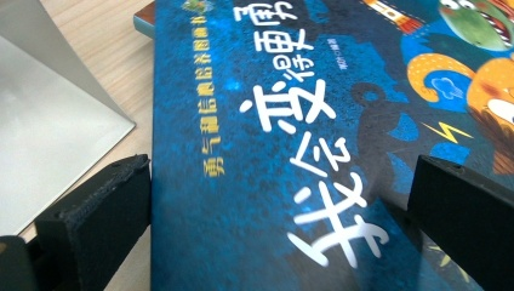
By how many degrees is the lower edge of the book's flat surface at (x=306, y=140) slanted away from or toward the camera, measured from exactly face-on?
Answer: Toward by 31 deg.
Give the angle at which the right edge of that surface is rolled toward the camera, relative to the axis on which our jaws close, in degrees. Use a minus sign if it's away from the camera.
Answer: -6
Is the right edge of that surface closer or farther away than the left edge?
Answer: Farther away.
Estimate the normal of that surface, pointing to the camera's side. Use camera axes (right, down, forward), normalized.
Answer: [0.10, -0.48, -0.87]
